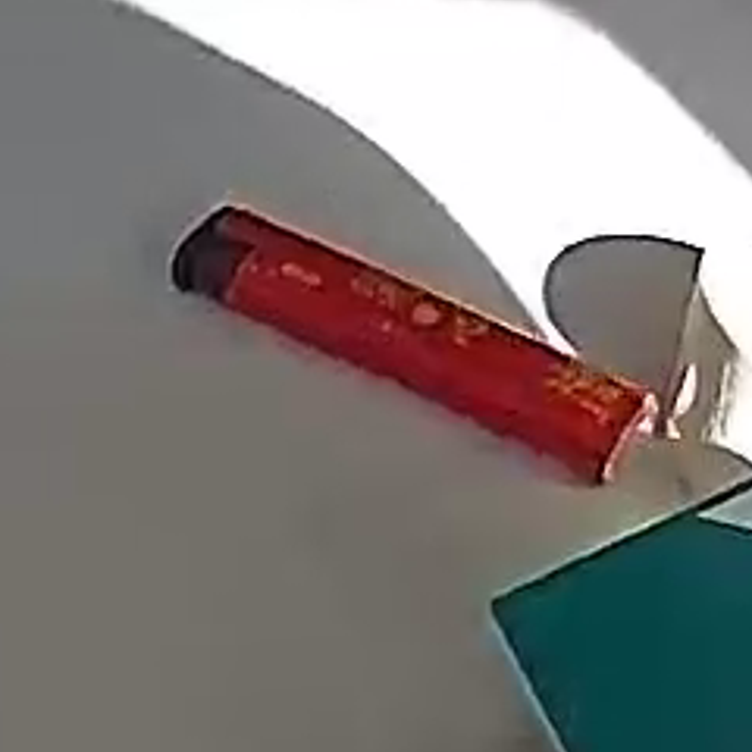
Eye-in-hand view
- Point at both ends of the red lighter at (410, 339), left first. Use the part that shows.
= (177, 243) and (638, 443)
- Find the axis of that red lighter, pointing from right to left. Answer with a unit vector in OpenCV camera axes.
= (-0.89, -0.37, 0.27)
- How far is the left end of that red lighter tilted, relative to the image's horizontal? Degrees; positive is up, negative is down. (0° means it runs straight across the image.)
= 23
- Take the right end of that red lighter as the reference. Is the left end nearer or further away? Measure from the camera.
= further away
